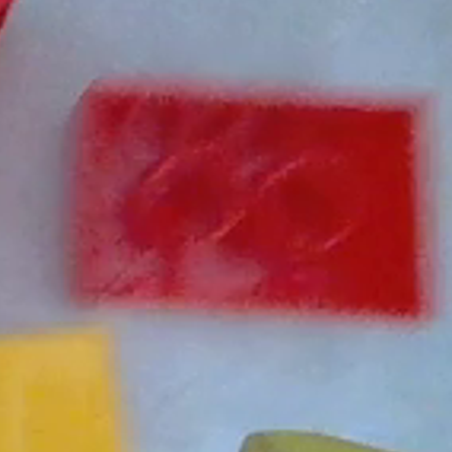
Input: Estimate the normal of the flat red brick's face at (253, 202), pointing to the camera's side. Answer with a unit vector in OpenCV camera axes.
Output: [0.23, -0.10, -0.97]
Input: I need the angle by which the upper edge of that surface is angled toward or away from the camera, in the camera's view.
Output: away from the camera by 7°
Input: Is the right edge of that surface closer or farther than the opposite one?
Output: farther
